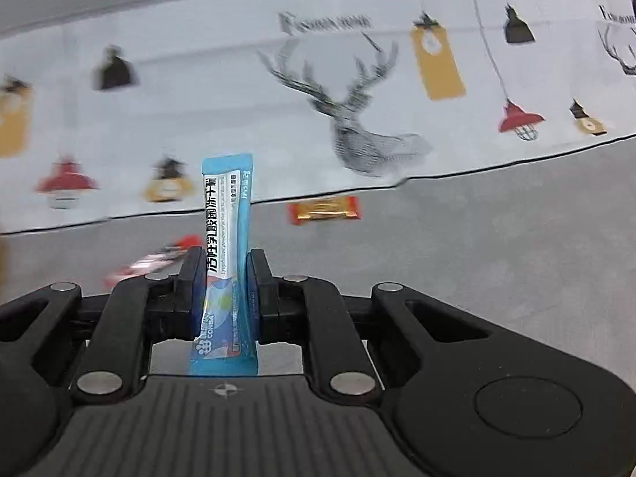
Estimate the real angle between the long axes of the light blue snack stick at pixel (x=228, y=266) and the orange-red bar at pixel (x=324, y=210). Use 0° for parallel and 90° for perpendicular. 89 degrees
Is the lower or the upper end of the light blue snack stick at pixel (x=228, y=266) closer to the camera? Lower
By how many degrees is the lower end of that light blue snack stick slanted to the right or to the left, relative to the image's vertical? 1 degree left
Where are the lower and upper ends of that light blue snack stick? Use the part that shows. (x=226, y=377) and (x=229, y=153)
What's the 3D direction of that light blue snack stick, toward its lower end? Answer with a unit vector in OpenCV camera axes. x=0.15, y=0.72, z=-0.68
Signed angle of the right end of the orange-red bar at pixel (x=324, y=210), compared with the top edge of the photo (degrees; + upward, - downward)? 6
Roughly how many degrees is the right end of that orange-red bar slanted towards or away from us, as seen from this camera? 6 degrees away
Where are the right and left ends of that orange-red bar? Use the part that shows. (x=360, y=206) and (x=287, y=213)
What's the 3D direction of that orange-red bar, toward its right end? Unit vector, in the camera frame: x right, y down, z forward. x=0.99, y=-0.09, z=0.08
